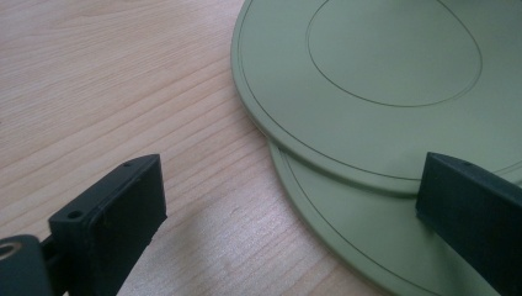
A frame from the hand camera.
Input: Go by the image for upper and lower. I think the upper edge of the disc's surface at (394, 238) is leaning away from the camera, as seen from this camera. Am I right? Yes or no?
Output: yes
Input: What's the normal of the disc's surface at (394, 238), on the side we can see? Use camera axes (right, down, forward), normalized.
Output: x=-0.01, y=-0.48, z=-0.88
